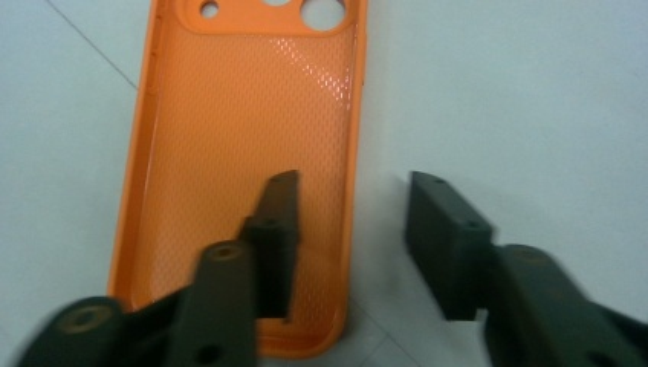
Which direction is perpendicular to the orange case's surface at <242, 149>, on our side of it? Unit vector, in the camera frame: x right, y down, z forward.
[-0.07, -0.16, -0.99]
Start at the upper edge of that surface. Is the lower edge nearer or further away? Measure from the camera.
nearer
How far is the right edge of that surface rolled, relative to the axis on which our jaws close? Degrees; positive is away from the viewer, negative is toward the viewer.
-4
